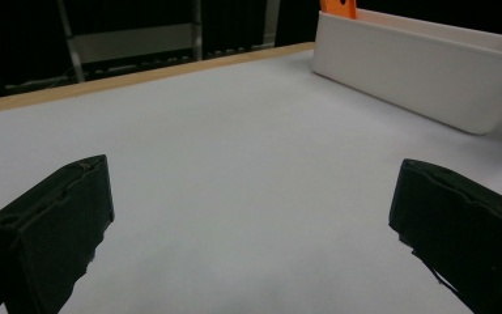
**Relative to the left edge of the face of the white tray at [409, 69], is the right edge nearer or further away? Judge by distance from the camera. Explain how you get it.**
Normal (right, down, forward): x=-0.75, y=0.37, z=-0.54
Result: Nearer.

